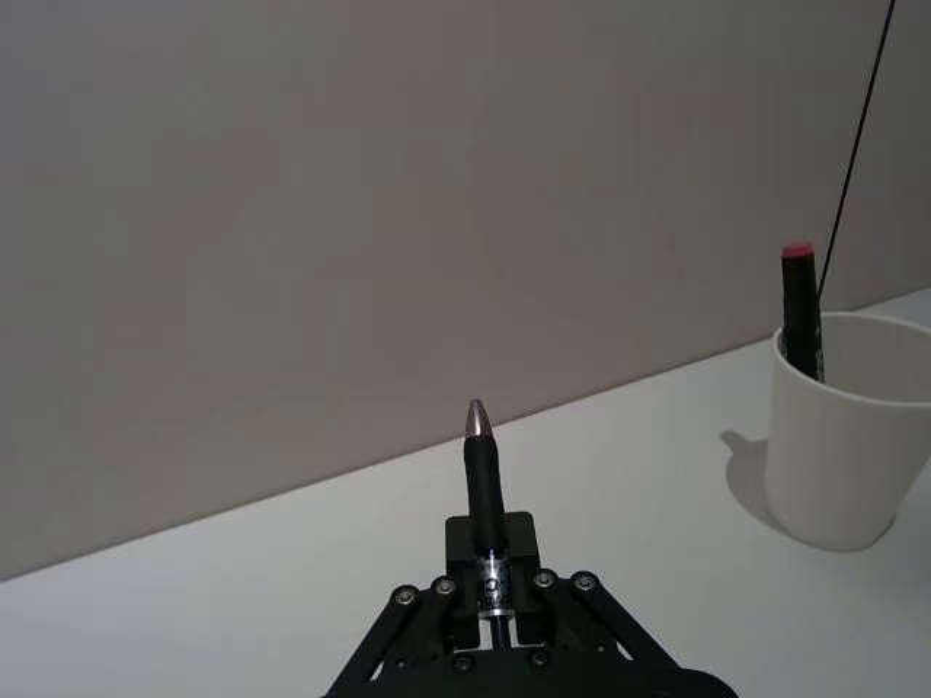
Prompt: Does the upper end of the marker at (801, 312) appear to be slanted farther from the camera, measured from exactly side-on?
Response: No

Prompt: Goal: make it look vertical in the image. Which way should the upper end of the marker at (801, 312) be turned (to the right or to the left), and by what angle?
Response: Turn it right by 5 degrees

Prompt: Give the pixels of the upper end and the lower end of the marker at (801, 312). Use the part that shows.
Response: (795, 242) and (806, 382)

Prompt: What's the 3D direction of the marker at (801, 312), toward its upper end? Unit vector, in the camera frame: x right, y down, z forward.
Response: x=-0.19, y=-0.96, z=-0.20

